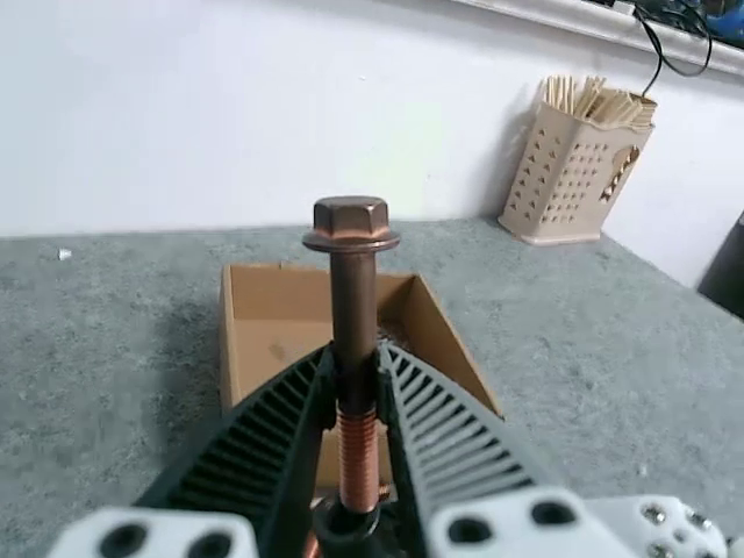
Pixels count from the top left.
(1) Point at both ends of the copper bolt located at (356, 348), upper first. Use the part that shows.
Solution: (354, 197) and (358, 512)
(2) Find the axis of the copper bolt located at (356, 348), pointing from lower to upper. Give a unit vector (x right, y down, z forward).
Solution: x=0.00, y=-0.95, z=-0.31
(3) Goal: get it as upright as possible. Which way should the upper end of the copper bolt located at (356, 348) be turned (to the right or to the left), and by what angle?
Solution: turn it to the right by 16 degrees
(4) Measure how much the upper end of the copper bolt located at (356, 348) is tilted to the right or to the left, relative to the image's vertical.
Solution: to the left by 1 degree
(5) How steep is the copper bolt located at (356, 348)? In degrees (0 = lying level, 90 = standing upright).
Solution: 71 degrees
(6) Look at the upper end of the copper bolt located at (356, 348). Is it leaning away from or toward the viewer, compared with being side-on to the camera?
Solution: toward the viewer
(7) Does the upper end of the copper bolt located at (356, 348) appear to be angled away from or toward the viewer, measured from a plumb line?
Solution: away from the viewer
